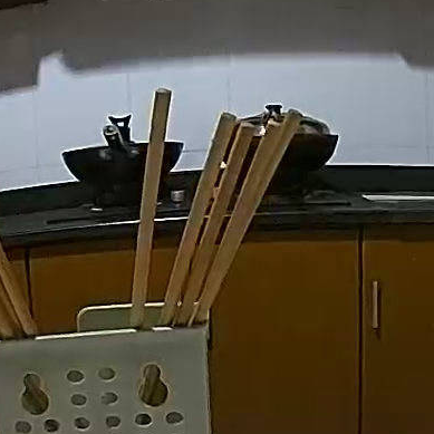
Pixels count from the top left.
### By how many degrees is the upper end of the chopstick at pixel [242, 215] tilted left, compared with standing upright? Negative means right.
-24

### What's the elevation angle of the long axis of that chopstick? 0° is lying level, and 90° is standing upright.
60°

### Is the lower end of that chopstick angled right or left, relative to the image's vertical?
left

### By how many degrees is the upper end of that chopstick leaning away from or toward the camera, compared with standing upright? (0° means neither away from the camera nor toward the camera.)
19° toward the camera

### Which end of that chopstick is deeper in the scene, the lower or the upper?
the lower end

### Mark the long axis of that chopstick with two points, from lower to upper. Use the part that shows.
[197, 323] and [290, 109]

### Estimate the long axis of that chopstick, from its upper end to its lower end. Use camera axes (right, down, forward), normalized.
(-0.34, 0.86, 0.37)

